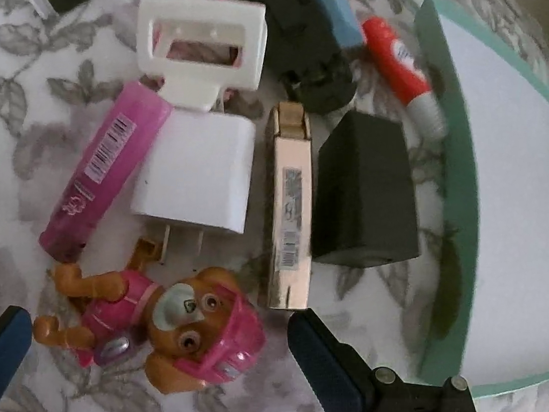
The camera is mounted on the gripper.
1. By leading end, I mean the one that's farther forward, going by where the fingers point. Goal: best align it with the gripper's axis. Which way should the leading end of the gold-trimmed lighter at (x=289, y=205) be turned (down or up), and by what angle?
turn it 68° down
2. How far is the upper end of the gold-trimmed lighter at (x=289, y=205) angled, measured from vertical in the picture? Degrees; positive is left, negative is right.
-1
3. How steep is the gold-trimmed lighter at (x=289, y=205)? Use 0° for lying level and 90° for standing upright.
3°
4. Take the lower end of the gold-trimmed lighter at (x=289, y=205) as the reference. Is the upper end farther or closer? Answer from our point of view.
farther
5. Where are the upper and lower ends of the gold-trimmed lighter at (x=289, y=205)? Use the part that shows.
(x=286, y=101) and (x=282, y=309)
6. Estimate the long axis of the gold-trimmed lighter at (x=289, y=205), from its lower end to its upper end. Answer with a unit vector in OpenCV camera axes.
x=0.03, y=-0.98, z=0.18
